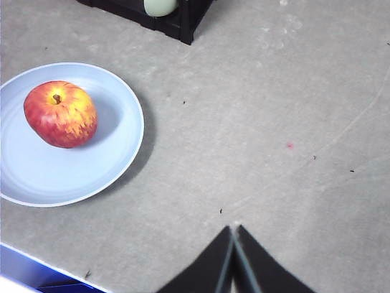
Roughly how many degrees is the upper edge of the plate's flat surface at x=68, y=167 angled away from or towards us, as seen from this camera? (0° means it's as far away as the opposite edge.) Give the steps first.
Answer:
Normal (right, down, forward): [0.00, -0.45, -0.89]
Result: 24° away.
